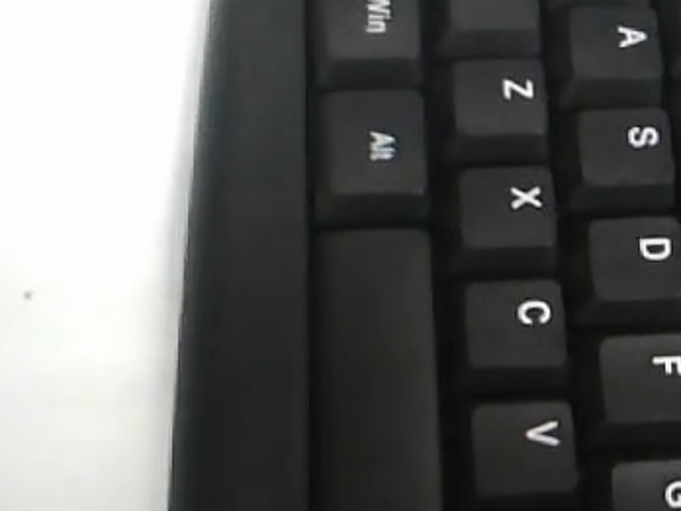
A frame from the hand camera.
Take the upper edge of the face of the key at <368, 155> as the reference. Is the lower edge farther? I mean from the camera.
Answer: no
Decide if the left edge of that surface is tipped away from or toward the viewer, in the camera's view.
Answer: away
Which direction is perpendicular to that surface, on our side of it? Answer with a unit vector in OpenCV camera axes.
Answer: x=-0.20, y=-0.45, z=-0.87
